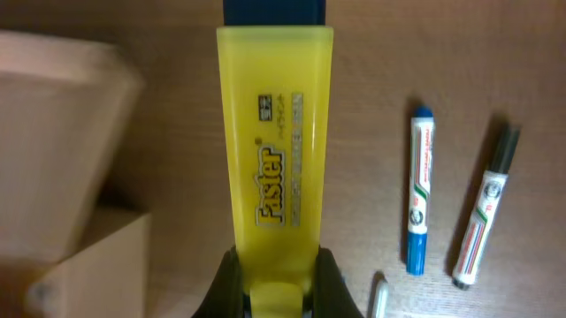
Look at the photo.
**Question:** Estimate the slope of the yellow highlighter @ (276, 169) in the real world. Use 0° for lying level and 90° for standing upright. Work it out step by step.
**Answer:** Ends: upper (276, 26); lower (276, 317)
Axis, lower to upper (right, down, forward): [0.01, -0.94, -0.34]
Up: [-0.10, 0.15, -0.98]
Result: 11 degrees.

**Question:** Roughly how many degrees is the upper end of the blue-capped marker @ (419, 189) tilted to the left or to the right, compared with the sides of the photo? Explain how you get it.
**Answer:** Ends: upper (423, 106); lower (414, 275)
Result: 3 degrees right.

